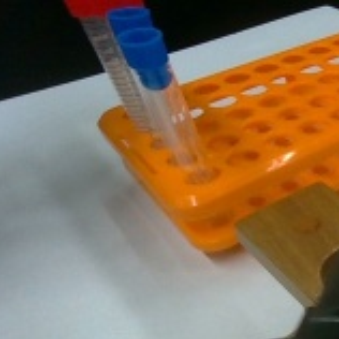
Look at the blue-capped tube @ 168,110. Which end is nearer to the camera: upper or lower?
Upper.
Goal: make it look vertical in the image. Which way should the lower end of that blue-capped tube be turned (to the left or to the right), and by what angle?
Turn it 23° left.
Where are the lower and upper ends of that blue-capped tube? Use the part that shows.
199,182 and 133,29
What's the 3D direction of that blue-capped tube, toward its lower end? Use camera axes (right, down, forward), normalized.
(0.30, 0.73, 0.61)
